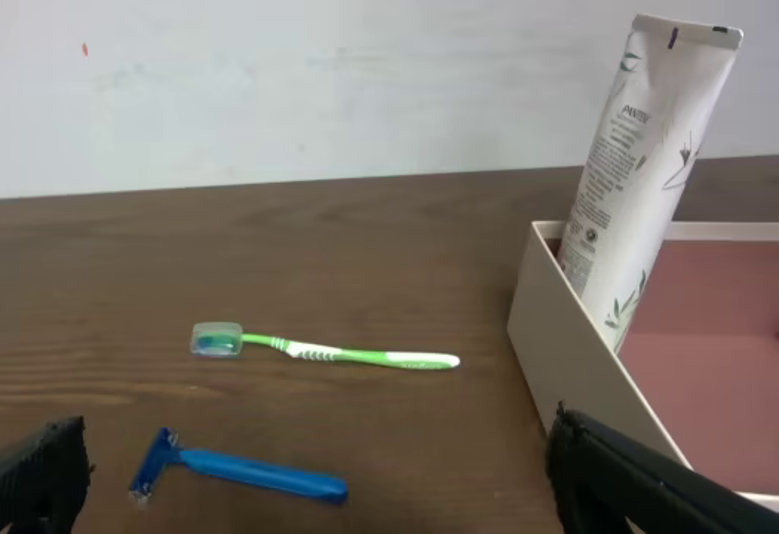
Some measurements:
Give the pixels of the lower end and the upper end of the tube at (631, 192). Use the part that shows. (586, 343) and (686, 14)
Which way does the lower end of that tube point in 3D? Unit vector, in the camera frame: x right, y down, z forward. x=-0.08, y=0.90, z=0.42
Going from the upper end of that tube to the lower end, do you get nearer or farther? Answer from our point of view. Farther
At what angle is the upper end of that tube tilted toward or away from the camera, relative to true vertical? 8° away
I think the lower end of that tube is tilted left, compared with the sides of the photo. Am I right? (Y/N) Y
